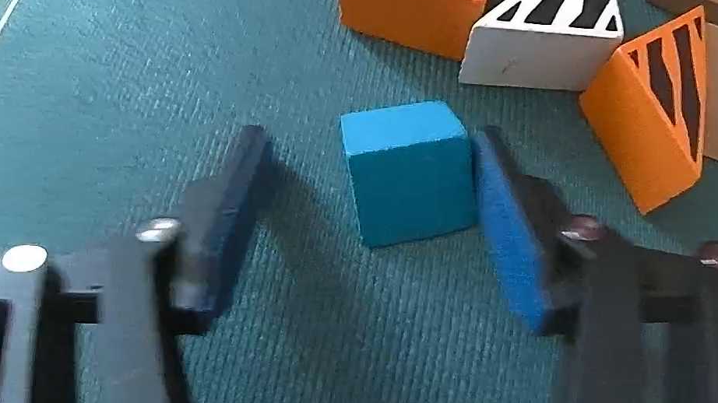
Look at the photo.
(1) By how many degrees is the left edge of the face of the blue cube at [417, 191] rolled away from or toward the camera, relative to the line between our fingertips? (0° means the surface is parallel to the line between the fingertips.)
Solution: 6° toward
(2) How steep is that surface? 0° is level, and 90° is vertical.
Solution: 40°
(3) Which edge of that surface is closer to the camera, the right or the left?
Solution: Left
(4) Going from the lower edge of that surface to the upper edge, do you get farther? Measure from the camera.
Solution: No
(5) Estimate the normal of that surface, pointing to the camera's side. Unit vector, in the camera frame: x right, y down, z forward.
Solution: [0.08, 0.42, -0.90]
